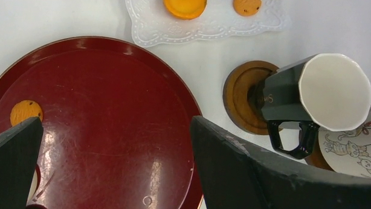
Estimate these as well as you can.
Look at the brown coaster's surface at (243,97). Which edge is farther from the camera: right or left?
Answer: The right edge.
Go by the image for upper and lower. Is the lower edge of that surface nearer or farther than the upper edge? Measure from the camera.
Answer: Nearer.
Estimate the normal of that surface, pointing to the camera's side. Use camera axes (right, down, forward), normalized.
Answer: (0.33, -0.10, -0.94)
